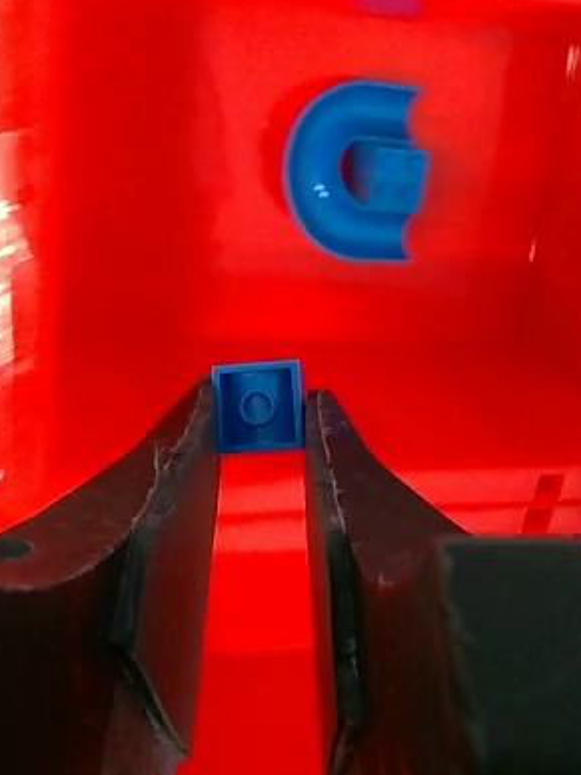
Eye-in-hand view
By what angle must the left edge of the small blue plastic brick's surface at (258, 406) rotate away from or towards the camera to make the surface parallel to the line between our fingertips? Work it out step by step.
Normal (right, down, forward): (0.06, -0.01, -1.00)
Line between the fingertips: (1.00, 0.00, -0.01)
Result: turn it 4 deg away from the camera
